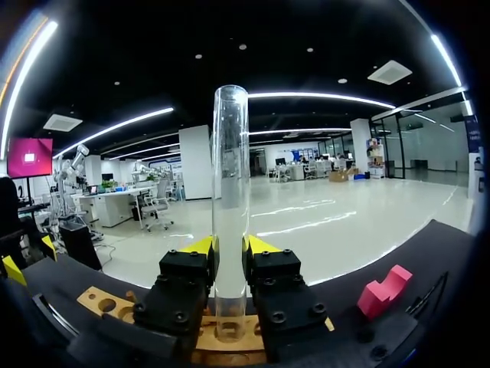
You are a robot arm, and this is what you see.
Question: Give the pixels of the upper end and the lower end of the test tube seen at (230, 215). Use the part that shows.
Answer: (231, 85) and (230, 341)

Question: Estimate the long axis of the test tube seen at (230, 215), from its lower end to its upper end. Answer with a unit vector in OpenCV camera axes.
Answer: [0.00, -1.00, 0.04]

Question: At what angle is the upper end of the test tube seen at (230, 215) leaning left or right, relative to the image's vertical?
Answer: 0 degrees.

